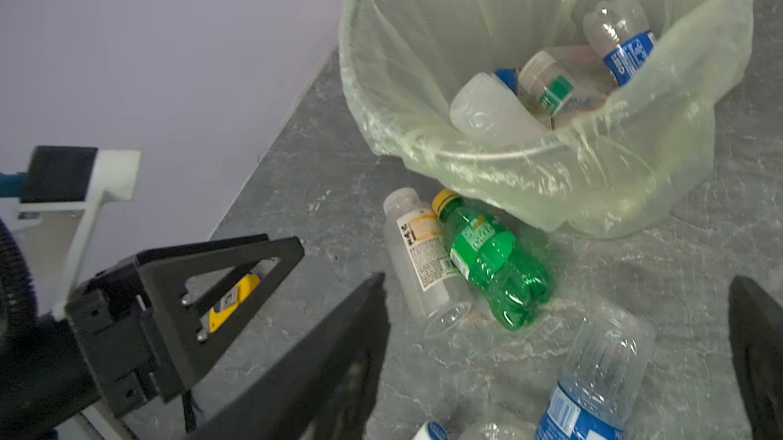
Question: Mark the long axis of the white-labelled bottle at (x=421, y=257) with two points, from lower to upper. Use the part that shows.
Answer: (x=449, y=328) and (x=395, y=190)

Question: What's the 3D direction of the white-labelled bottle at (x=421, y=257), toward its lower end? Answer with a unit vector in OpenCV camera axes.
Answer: x=0.34, y=0.78, z=-0.52

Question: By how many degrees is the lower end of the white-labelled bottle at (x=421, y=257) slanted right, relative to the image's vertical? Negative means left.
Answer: 21

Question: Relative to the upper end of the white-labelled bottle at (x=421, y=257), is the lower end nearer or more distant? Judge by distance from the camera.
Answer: Nearer.

